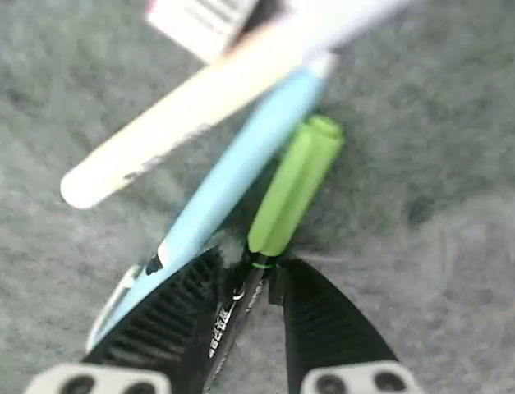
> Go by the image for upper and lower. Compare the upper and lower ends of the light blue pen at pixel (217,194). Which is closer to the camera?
the upper end
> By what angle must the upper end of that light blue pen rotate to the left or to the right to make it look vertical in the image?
turn it to the left by 39°
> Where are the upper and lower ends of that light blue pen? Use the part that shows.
(332,51) and (92,350)
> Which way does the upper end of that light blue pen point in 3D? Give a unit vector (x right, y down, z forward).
x=0.59, y=-0.69, z=-0.42
